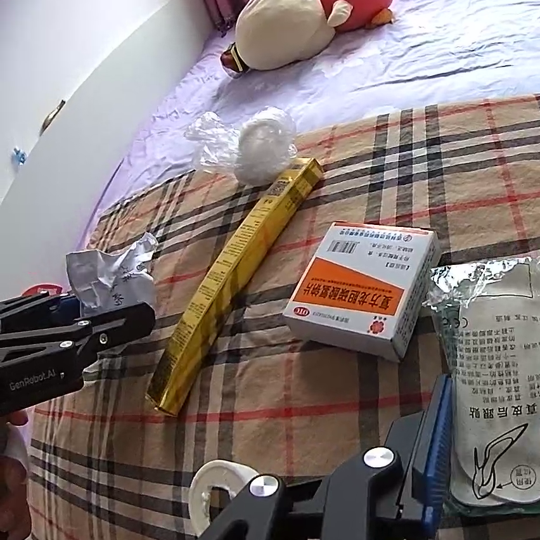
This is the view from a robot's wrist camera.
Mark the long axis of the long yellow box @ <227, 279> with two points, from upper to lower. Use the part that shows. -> <314, 157> and <161, 413>
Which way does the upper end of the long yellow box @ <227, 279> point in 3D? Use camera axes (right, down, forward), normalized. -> [0.53, -0.80, 0.27]
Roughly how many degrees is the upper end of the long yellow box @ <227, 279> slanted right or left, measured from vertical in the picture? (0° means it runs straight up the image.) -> 31° right
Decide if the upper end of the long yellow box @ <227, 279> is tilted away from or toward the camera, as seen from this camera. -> away
